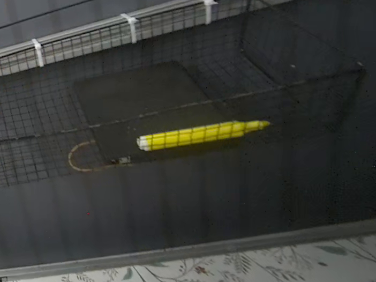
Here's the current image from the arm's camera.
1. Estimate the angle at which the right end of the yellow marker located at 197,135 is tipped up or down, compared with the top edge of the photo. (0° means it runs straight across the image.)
up by 9°
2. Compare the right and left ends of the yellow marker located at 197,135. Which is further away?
right
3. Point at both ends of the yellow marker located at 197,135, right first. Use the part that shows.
269,123 and 137,144
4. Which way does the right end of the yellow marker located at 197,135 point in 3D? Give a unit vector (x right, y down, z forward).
(0.89, -0.22, 0.39)
